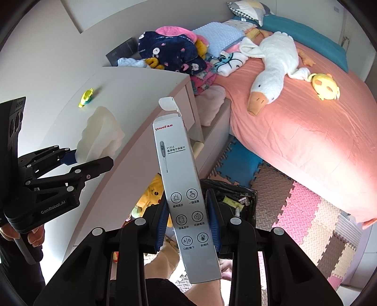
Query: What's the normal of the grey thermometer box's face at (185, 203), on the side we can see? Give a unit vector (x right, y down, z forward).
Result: (-0.03, -0.31, -0.95)
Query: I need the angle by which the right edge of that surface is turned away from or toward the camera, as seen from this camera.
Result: Toward by 3 degrees
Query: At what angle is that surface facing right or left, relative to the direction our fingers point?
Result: Left by 2 degrees
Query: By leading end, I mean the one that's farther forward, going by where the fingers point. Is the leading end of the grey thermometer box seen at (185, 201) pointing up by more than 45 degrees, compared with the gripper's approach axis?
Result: Yes
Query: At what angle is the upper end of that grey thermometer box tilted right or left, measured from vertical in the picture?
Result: Left by 13 degrees
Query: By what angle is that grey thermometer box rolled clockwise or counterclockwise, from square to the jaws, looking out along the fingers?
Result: Counterclockwise by 15 degrees
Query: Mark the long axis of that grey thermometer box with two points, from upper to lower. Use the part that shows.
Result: (166, 114) and (207, 285)
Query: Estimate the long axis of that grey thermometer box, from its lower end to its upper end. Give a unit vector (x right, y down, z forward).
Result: (-0.23, -0.92, 0.31)
